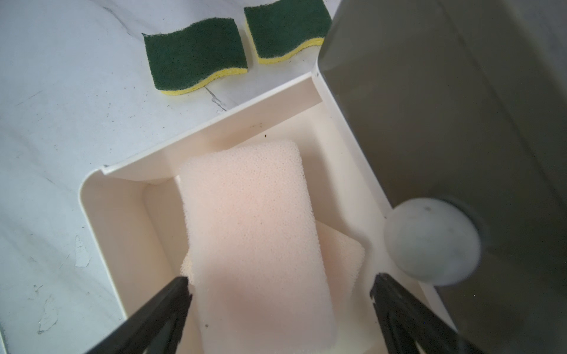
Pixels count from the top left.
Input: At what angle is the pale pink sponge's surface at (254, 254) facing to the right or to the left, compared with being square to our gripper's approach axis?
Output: right by 6°
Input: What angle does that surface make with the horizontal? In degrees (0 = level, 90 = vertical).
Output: 4°
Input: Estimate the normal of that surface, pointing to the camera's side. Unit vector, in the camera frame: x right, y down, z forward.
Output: [0.09, -0.15, -0.98]
